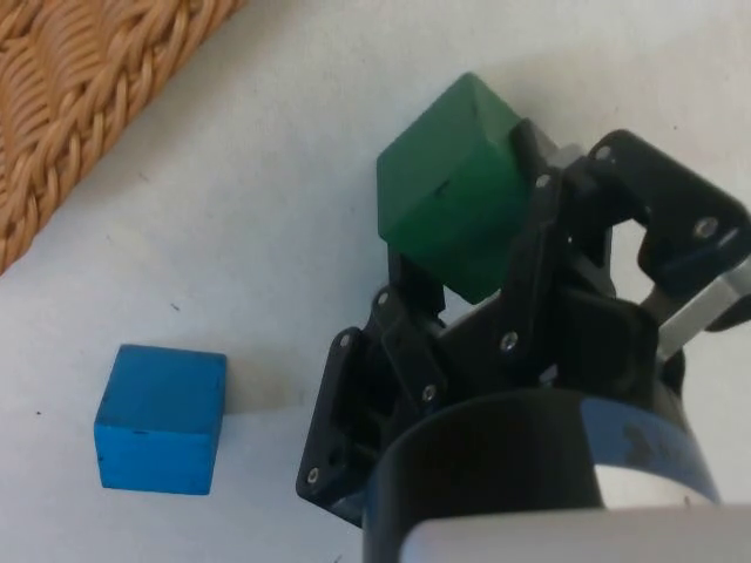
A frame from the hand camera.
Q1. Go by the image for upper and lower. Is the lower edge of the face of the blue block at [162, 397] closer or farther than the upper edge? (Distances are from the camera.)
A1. closer

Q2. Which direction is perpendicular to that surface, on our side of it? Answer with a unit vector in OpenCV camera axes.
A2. (0.19, -0.73, -0.65)

